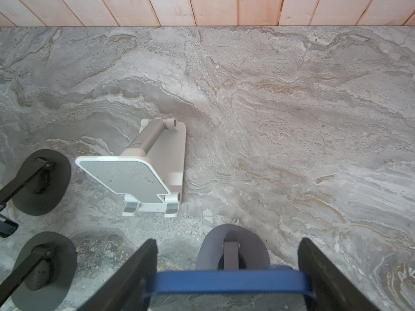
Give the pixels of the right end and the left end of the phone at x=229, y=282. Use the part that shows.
x=310, y=281 and x=149, y=283
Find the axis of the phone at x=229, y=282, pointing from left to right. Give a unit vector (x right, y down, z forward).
x=0.99, y=-0.03, z=-0.14
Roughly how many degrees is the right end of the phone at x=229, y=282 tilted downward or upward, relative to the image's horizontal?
1 deg up
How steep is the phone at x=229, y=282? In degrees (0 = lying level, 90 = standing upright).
2 deg
